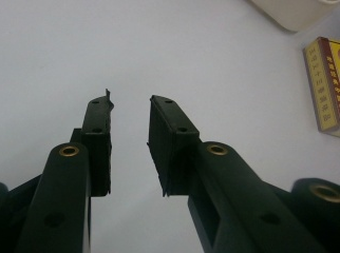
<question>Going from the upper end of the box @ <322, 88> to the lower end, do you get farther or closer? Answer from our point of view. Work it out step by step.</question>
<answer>Ends: lower <330, 137>; upper <315, 38>
Axis, upper to lower (right, down, forward): x=-0.12, y=0.90, z=-0.42
Result: closer</answer>
